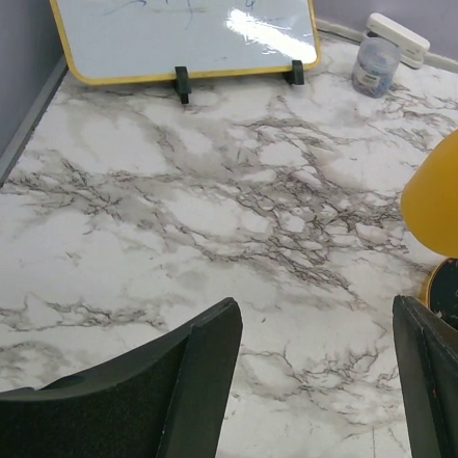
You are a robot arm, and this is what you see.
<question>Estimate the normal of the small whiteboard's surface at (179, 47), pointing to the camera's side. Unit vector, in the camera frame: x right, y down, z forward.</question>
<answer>[0.17, 0.03, -0.99]</answer>
